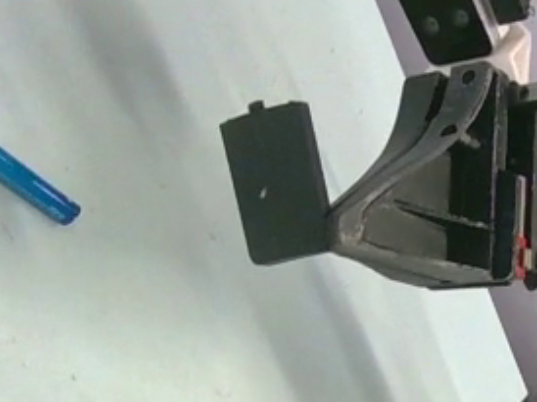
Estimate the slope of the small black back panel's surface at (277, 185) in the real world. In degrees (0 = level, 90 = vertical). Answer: 89°
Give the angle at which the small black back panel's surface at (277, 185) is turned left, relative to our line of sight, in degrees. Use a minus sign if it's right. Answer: 31
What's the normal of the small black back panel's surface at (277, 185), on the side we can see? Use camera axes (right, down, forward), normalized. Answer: x=-0.52, y=0.02, z=-0.85
